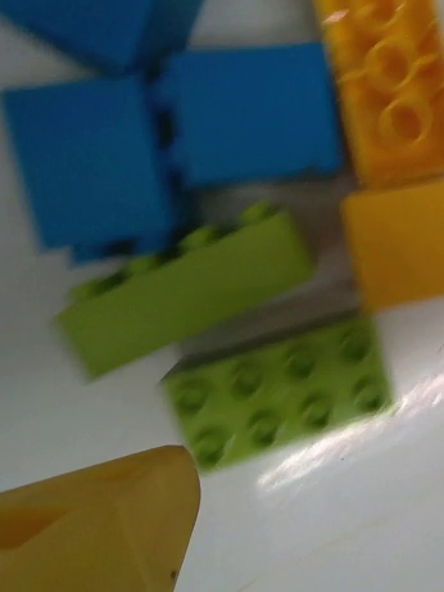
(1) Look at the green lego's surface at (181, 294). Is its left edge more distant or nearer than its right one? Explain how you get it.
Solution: Normal (right, down, forward): x=-0.21, y=0.18, z=-0.96
Result: More distant.
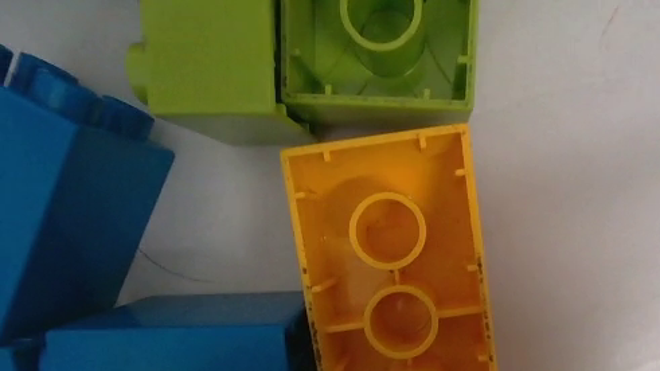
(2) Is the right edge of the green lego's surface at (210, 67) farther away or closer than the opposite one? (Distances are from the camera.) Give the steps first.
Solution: Normal (right, down, forward): x=-0.18, y=-0.04, z=-0.98
Result: Closer.
